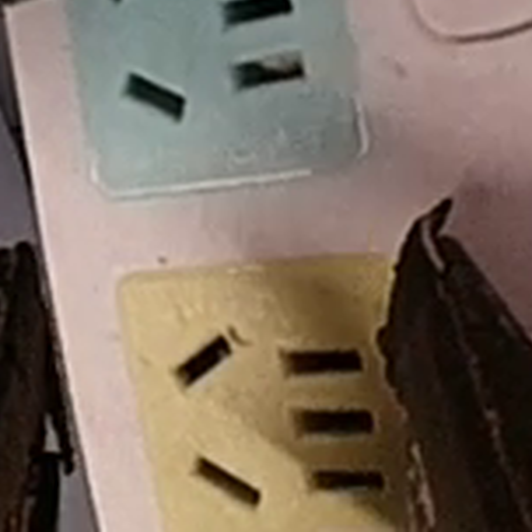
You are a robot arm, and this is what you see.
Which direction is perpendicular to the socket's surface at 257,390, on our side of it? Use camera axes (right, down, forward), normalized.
x=-0.57, y=0.24, z=-0.79
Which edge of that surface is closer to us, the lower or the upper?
Upper.
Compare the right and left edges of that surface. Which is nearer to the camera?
Right.
